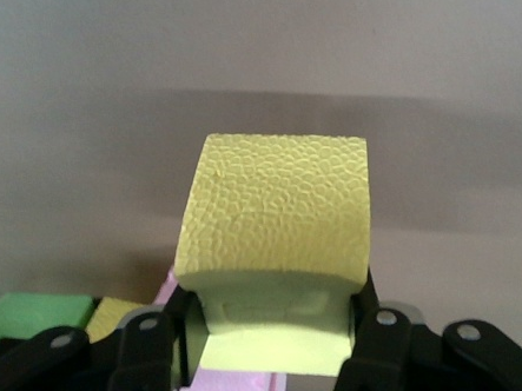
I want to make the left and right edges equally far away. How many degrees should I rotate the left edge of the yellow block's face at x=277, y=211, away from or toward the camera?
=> turn it toward the camera by 4°
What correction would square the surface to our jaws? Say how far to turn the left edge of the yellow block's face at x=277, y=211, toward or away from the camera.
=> 0°
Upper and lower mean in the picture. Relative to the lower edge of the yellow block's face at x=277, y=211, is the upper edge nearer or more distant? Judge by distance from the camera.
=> more distant
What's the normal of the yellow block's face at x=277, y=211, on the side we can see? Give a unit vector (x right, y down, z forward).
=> (-0.09, -0.62, -0.78)
